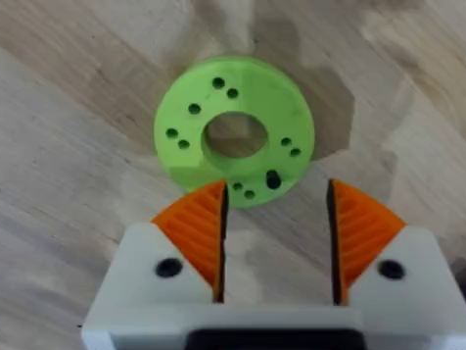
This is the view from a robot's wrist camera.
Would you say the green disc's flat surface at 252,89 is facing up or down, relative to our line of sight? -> down
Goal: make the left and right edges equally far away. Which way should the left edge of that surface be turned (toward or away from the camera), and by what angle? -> 0°
